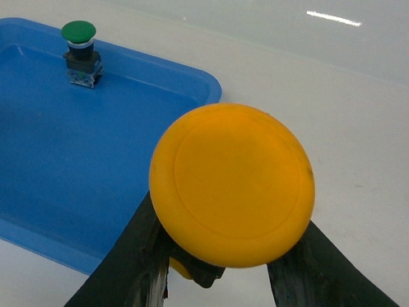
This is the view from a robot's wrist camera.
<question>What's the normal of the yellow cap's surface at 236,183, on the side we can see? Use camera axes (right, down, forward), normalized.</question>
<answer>x=0.10, y=-0.37, z=-0.92</answer>
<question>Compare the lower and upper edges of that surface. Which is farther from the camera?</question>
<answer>upper</answer>
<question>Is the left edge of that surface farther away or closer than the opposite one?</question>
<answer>closer</answer>
